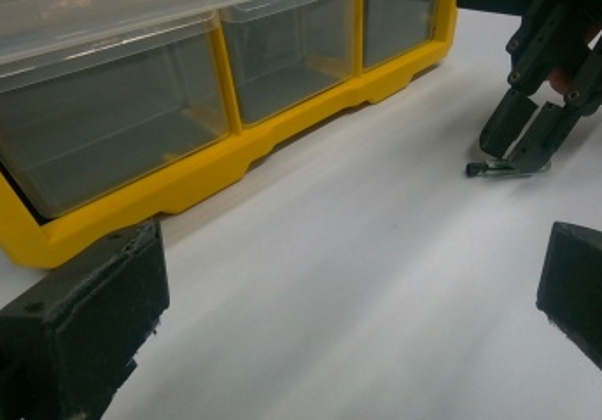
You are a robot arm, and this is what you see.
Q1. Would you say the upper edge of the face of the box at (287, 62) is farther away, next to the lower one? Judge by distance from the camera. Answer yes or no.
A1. no

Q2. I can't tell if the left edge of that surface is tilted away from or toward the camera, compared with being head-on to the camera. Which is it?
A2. toward

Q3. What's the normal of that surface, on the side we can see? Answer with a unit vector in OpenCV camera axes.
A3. x=0.71, y=0.45, z=-0.54

